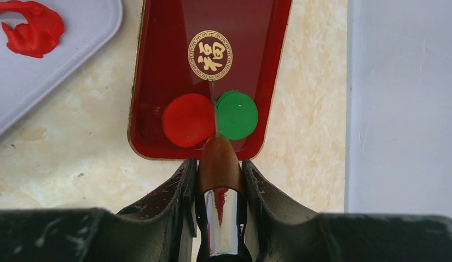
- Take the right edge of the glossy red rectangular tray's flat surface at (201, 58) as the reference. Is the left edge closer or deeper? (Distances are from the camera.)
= closer
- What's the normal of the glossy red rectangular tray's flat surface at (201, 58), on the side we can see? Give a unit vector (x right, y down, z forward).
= [0.46, 0.19, -0.87]
